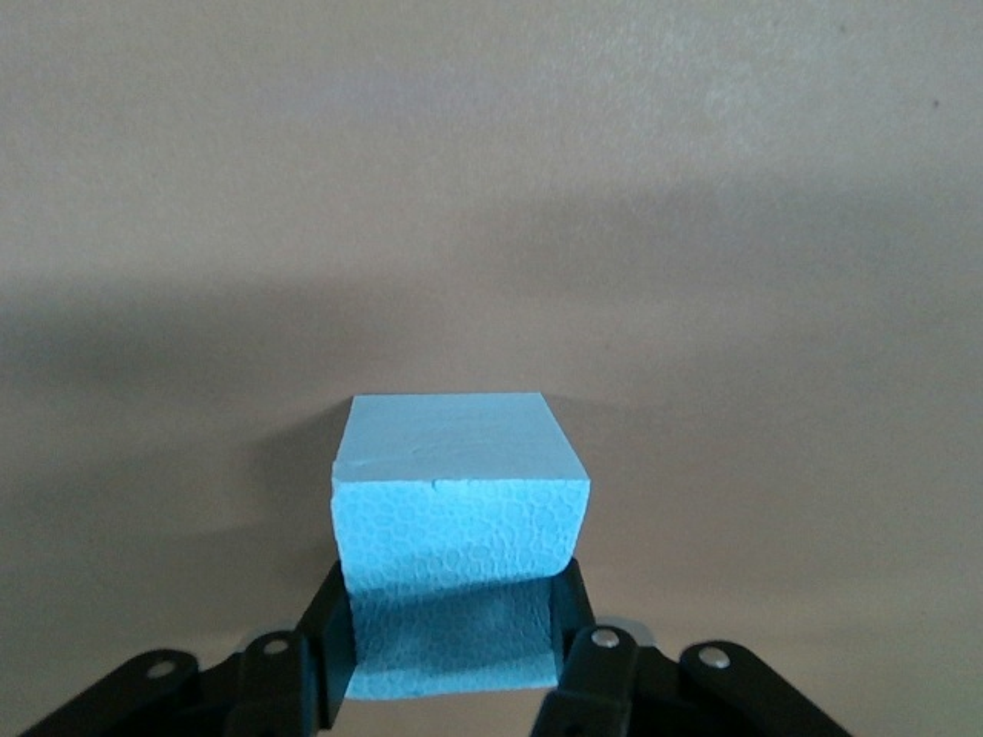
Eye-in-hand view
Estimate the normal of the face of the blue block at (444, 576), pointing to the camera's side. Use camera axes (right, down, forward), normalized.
[0.11, 0.34, -0.93]

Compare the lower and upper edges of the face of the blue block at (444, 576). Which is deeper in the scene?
Lower.

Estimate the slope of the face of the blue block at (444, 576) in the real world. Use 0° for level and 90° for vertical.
4 degrees.

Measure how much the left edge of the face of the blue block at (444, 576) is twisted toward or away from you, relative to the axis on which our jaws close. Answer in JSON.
{"direction": "toward", "degrees": 6}

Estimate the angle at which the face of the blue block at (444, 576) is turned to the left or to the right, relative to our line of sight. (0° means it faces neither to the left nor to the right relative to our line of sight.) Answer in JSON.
{"direction": "right", "degrees": 3}

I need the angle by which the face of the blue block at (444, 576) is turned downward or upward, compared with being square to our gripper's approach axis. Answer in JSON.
{"direction": "down", "degrees": 14}

